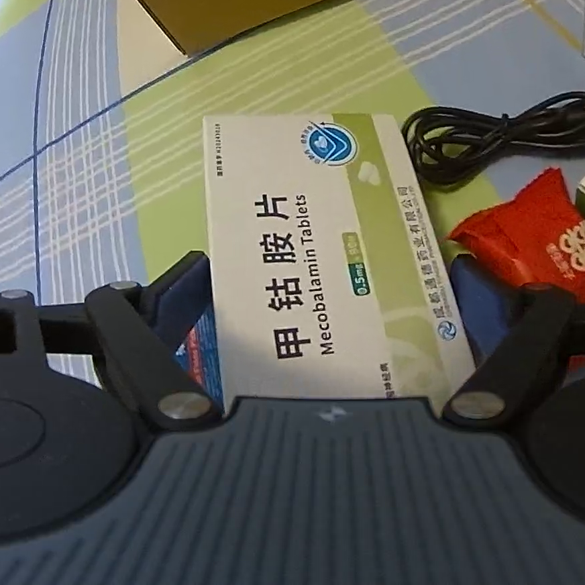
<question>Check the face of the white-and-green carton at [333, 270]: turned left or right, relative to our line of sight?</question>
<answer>Right.</answer>
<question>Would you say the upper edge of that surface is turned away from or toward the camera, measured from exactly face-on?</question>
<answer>Away.</answer>
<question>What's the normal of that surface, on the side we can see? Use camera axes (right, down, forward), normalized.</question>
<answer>x=0.11, y=-0.37, z=-0.92</answer>
